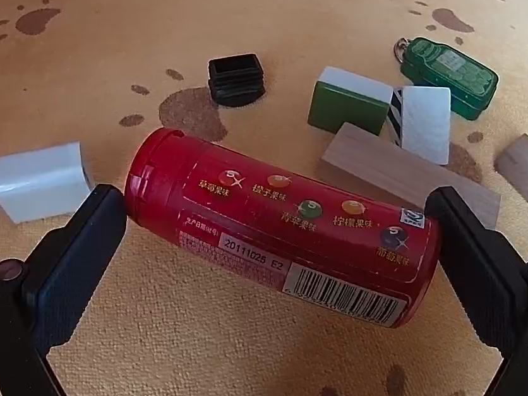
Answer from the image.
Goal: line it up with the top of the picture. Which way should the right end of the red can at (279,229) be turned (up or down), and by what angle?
Turn it 21° up.
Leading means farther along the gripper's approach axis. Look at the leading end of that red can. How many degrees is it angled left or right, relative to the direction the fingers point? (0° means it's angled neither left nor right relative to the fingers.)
69° left.
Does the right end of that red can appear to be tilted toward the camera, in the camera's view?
Yes.
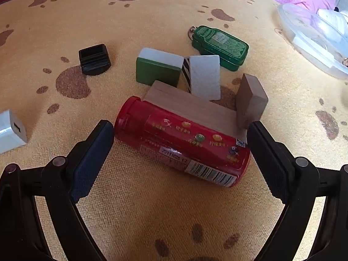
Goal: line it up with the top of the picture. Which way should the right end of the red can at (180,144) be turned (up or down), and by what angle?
Turn it 25° up.
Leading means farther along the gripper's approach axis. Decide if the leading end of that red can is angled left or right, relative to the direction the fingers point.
Left.
